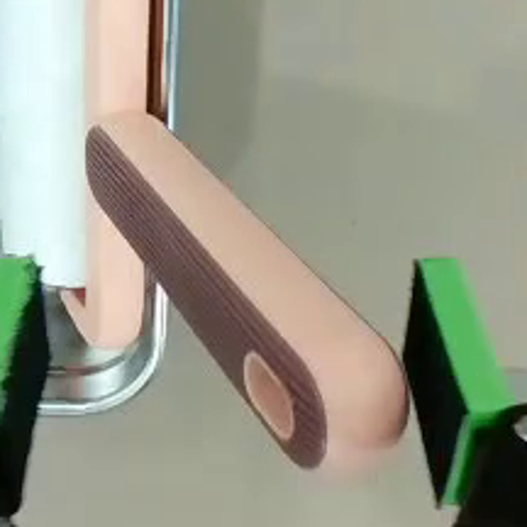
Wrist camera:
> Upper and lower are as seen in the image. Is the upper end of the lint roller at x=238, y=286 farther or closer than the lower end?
farther
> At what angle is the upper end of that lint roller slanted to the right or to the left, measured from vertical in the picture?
40° left
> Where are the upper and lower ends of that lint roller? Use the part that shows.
x=99, y=116 and x=381, y=454
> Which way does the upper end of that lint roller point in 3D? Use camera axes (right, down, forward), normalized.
[-0.47, -0.52, 0.72]
